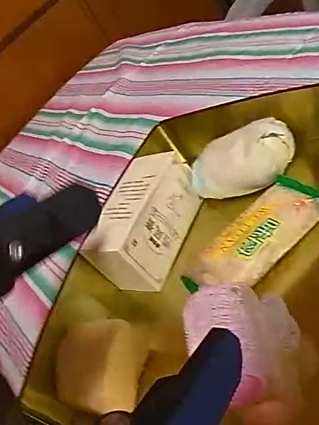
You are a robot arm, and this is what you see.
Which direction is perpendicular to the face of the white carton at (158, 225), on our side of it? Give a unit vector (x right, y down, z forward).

x=0.68, y=-0.05, z=-0.73

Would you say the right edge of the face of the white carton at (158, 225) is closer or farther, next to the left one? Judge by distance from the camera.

farther

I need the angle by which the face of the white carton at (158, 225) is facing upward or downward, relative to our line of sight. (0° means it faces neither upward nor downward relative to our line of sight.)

upward by 3°

